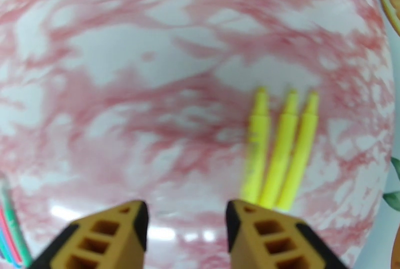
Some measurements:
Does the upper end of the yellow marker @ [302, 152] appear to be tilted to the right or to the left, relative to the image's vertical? Right.
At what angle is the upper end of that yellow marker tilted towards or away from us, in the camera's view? 4° away.
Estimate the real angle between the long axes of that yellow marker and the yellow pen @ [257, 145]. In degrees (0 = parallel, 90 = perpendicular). 11°.
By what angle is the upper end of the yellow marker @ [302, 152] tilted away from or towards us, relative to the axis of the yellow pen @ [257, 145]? 7° away.
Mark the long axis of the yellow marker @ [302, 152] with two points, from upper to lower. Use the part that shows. [314, 92] and [282, 209]
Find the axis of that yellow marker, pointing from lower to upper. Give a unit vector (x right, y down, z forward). x=0.29, y=-0.96, z=0.01
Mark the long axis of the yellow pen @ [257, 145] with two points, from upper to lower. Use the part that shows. [261, 87] and [249, 202]
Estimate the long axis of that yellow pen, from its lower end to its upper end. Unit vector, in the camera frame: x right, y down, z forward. x=0.10, y=-0.99, z=-0.02
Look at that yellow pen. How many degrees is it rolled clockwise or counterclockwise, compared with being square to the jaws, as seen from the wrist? 8° CW.
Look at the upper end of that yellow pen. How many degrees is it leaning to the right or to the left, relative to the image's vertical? 6° right.
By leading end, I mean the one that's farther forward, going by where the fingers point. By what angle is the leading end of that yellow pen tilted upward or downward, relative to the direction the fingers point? 57° up.
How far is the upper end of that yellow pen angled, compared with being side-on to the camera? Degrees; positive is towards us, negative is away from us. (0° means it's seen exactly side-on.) 3
